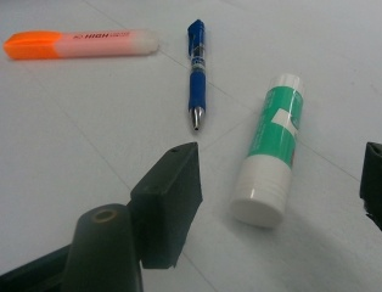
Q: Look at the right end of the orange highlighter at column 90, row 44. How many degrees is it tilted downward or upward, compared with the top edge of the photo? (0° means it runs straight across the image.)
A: 1° up
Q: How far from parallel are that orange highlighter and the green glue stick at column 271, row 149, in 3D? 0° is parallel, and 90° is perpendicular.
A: 73°
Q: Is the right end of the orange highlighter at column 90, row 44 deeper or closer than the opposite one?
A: closer
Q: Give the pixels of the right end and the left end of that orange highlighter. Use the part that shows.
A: column 157, row 41 and column 2, row 45
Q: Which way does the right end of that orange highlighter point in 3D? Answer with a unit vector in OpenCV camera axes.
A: (0.98, -0.05, -0.17)
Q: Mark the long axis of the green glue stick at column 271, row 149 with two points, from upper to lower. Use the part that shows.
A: column 290, row 74 and column 253, row 225
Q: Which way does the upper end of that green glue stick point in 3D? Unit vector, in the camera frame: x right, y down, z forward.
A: (0.36, -0.74, 0.56)
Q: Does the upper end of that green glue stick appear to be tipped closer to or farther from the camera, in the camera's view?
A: farther
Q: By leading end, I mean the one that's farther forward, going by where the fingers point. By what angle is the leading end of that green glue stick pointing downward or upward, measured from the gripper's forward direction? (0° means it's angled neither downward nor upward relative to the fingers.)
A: 32° up
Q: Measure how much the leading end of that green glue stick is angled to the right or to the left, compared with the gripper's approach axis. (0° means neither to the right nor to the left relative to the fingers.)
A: 15° right
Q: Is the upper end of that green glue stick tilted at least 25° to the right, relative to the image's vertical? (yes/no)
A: no
